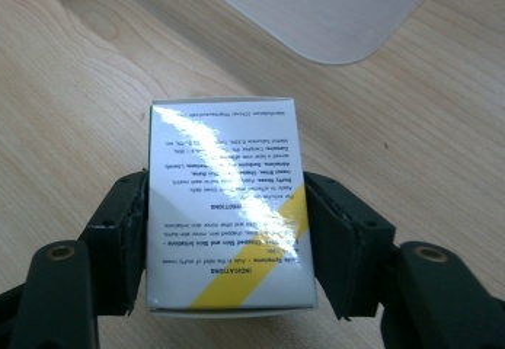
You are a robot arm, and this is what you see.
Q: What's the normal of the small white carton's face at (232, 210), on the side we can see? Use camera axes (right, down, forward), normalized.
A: (0.13, -0.29, -0.95)
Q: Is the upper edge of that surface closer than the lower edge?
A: No.
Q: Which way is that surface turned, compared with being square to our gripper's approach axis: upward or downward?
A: Upward.
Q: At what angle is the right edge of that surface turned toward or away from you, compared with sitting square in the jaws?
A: 2 deg toward me.
